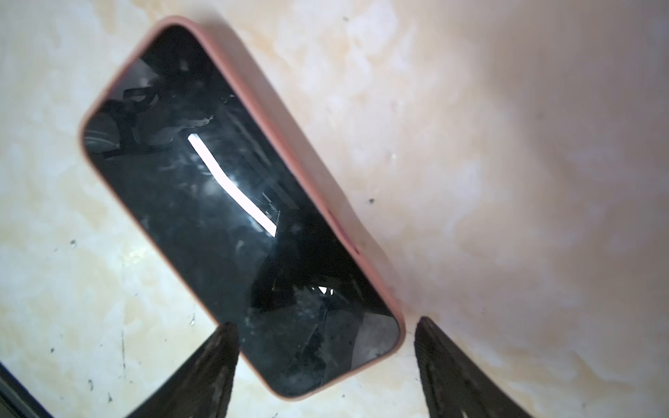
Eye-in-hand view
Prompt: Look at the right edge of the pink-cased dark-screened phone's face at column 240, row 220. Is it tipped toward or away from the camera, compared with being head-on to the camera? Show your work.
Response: Normal (right, down, forward): [-0.12, 0.27, -0.95]
Result: toward the camera

